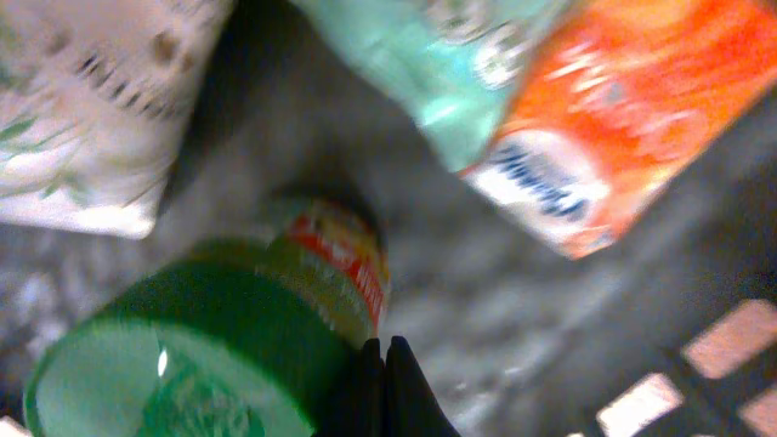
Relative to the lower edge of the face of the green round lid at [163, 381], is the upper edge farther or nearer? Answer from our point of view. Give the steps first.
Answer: Normal (right, down, forward): x=-0.11, y=0.22, z=-0.97
Result: Nearer
